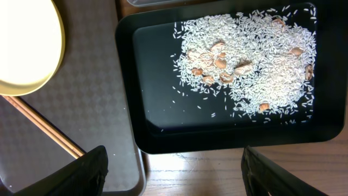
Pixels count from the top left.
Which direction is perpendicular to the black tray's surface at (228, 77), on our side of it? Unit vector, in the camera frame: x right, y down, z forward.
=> x=-0.08, y=0.23, z=-0.97
